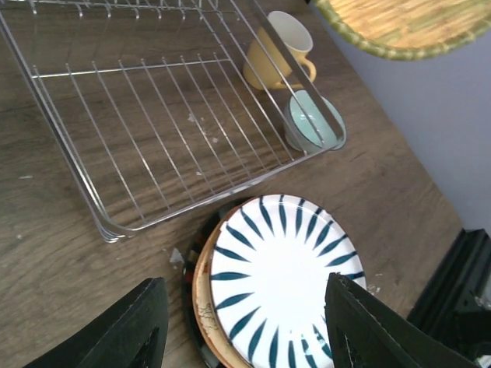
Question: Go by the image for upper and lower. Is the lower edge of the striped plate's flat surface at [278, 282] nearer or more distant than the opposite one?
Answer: nearer

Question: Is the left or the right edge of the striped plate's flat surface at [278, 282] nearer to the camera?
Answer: the left edge

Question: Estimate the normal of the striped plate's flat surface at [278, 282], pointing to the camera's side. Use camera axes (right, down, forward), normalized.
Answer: x=0.42, y=-0.39, z=-0.82

